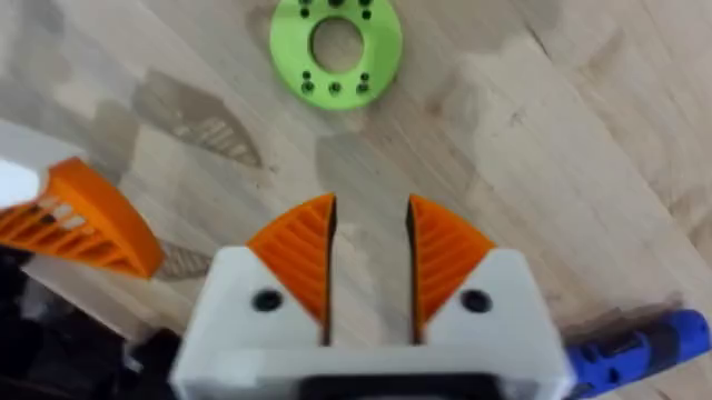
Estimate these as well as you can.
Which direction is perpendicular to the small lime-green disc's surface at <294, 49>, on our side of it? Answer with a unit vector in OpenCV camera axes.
[-0.02, 0.41, -0.91]
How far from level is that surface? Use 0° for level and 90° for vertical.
1°
